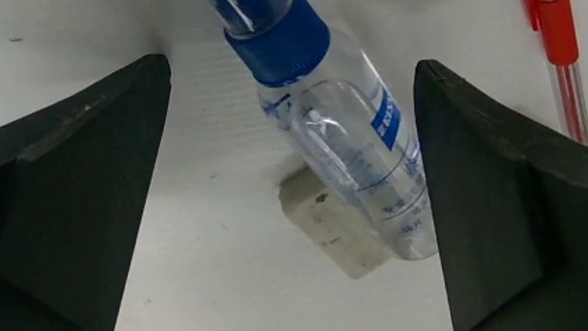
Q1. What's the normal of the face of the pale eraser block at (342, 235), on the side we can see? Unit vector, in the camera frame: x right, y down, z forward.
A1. [0.21, 0.71, -0.68]

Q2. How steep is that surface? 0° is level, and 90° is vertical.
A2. 1°

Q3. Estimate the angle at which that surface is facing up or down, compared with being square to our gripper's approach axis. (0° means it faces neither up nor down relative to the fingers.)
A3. 21° up

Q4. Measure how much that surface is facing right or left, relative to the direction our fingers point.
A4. 15° right

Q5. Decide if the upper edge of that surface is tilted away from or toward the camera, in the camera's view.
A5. toward

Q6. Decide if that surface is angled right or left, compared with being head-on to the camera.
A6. right

